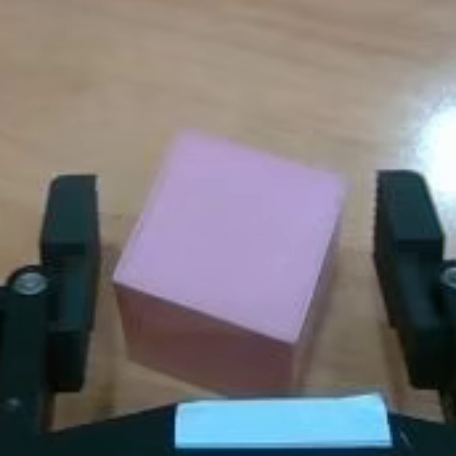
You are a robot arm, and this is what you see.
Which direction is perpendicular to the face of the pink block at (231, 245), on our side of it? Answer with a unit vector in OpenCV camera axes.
(0.01, -0.47, -0.88)
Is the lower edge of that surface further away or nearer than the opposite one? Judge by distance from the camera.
Nearer.
